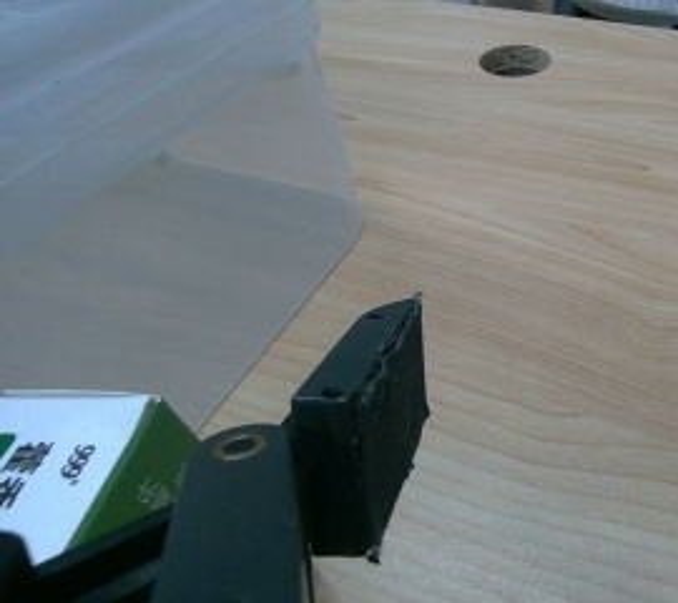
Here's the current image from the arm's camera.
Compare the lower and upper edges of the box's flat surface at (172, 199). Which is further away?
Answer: Lower
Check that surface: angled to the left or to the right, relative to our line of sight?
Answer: Right
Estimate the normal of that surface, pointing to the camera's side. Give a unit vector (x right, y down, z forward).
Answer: x=0.78, y=0.28, z=-0.56
